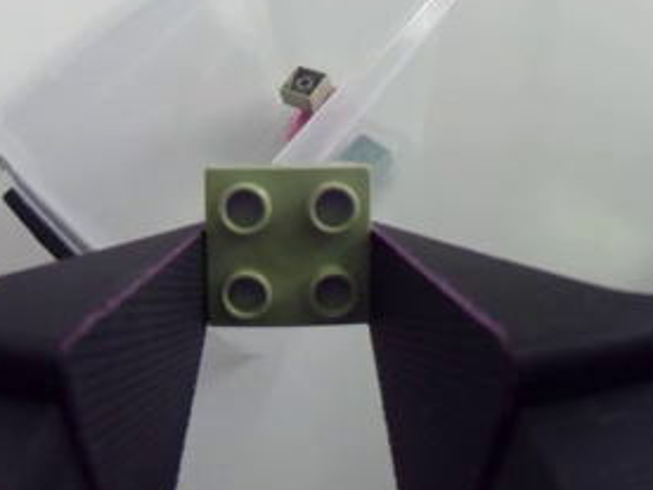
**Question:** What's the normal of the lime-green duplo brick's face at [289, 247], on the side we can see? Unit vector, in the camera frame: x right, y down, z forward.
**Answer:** x=0.06, y=0.16, z=-0.99

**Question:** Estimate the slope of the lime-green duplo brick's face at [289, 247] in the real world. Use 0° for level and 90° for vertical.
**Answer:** 39 deg

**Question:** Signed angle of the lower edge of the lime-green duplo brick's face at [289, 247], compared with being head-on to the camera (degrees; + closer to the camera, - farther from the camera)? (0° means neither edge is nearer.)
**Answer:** -9

